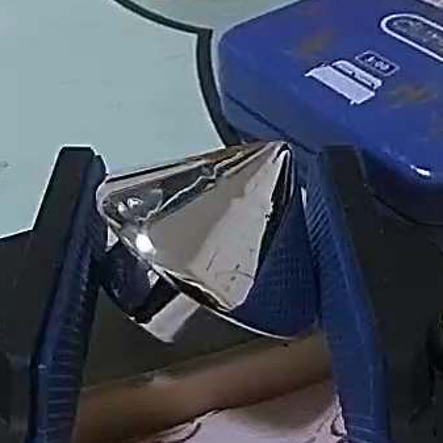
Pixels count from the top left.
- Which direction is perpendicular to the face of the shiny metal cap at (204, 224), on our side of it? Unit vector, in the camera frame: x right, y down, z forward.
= x=0.21, y=-0.54, z=-0.81
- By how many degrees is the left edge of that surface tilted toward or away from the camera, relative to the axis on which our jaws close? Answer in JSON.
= {"direction": "toward", "degrees": 11}
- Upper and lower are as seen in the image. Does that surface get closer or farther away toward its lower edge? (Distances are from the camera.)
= Closer
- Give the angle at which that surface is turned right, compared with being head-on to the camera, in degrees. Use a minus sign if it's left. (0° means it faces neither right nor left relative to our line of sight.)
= 14
